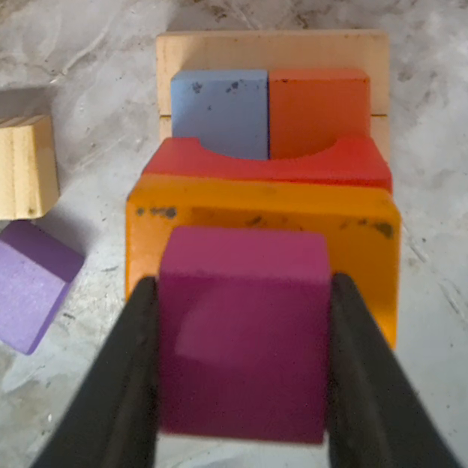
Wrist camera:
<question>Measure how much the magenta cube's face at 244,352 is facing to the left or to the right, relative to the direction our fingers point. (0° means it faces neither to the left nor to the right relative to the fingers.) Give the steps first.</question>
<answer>Normal (right, down, forward): [-0.04, 0.35, -0.94]
Fingers: [0.00, -0.75, 0.66]
Result: 2° to the left</answer>
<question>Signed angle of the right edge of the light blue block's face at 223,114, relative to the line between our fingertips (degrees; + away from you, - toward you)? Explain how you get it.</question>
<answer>Normal (right, down, forward): [-0.10, 0.41, -0.90]
Line between the fingertips: [1.00, 0.00, -0.01]
Result: -5</answer>
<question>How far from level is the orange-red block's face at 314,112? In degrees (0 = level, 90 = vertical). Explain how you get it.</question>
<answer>Normal (right, down, forward): [-0.09, 0.40, -0.91]
Up: [-0.08, 0.44, -0.89]
Result: 3°</answer>
